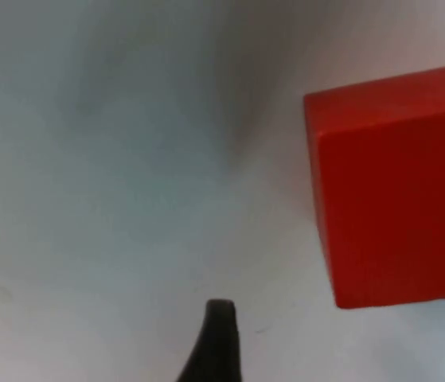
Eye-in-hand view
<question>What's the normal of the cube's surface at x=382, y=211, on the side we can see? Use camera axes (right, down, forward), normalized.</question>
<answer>(-0.10, 0.36, -0.93)</answer>
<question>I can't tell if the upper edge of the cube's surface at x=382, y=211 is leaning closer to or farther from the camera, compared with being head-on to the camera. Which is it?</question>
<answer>closer</answer>
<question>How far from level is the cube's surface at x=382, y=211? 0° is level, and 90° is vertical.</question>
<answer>2 degrees</answer>
